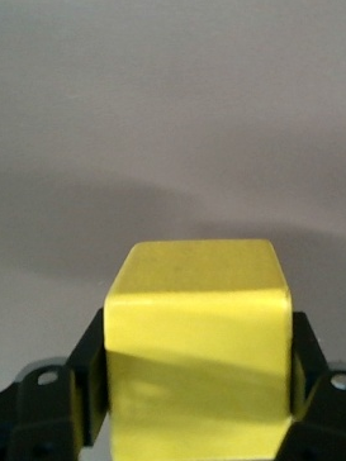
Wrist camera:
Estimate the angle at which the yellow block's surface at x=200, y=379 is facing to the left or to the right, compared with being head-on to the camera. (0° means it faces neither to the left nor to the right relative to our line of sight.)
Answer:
2° left.
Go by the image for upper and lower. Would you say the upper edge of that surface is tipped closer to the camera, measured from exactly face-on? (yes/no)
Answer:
Yes.
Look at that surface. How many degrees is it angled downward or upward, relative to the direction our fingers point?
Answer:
1° down.
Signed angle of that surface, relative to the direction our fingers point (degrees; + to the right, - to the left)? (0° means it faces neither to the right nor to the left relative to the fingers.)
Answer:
1
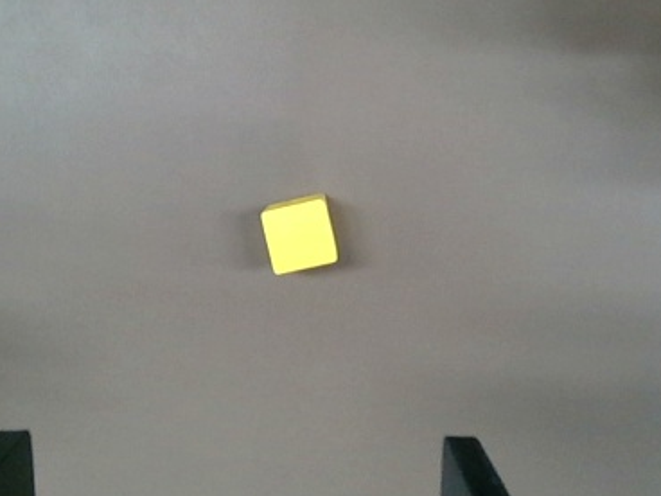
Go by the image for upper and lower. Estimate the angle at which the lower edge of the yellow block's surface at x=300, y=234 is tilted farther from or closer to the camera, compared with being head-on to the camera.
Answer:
6° farther.
